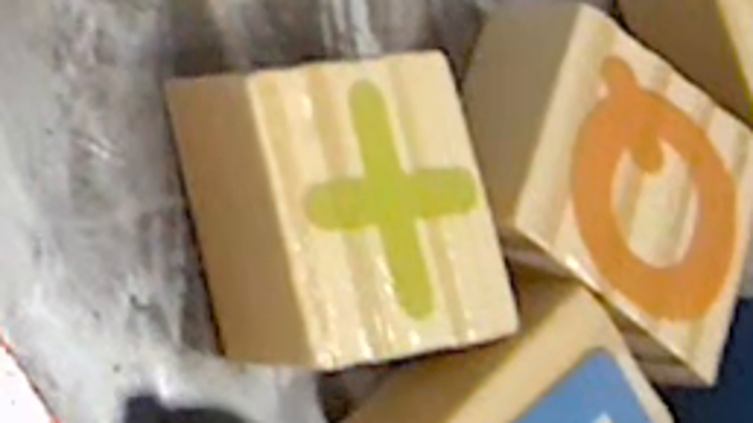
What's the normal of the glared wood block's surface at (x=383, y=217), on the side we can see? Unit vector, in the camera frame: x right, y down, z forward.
(0.67, -0.06, -0.74)
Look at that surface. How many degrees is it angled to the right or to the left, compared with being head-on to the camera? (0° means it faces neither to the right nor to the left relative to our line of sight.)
43° right
